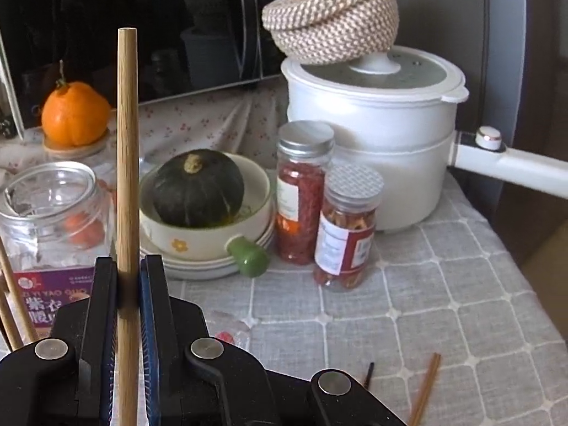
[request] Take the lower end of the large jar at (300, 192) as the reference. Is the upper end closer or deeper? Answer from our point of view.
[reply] closer
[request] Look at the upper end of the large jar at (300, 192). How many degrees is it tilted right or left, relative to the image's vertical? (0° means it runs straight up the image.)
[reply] right by 6°
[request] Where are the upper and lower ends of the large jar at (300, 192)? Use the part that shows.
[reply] (306, 120) and (291, 263)
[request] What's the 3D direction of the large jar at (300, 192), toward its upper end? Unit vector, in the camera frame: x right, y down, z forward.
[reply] x=0.08, y=-0.85, z=-0.52
